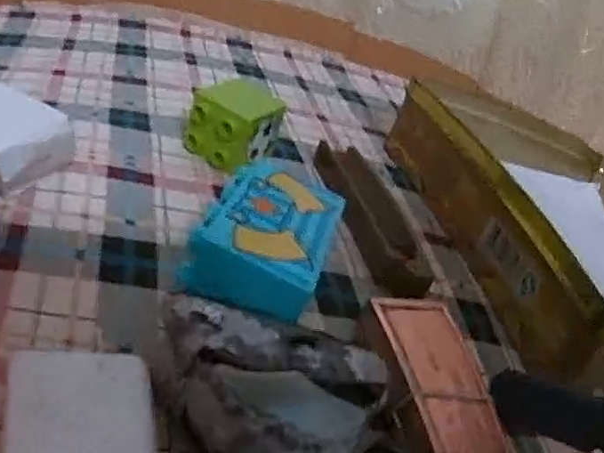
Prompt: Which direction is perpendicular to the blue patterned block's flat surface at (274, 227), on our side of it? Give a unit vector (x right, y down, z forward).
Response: (0.35, -0.77, -0.53)

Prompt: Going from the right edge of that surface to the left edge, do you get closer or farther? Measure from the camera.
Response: closer

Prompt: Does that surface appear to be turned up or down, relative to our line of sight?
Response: up

